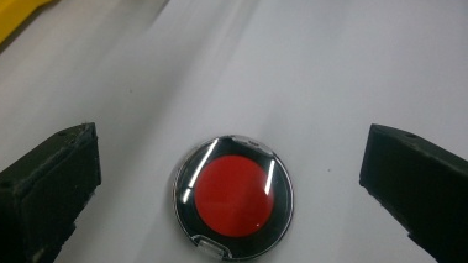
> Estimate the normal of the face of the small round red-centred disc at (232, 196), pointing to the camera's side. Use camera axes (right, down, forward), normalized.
(0.12, -0.35, -0.93)
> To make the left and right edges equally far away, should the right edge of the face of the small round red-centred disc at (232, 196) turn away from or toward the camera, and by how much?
turn it 7 deg toward the camera
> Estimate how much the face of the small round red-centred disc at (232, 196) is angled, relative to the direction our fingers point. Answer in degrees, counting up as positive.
41
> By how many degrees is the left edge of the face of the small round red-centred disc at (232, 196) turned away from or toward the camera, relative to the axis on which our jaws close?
1 deg toward
